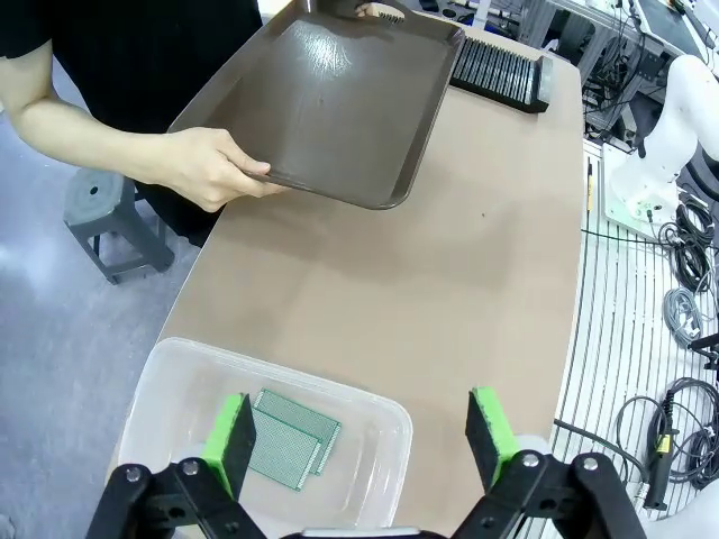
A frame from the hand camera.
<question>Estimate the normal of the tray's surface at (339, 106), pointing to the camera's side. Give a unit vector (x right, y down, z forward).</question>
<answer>(0.02, -0.41, -0.91)</answer>
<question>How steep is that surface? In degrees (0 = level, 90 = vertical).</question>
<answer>2 degrees.</answer>
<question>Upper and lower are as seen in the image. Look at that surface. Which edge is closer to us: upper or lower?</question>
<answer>The lower edge.</answer>
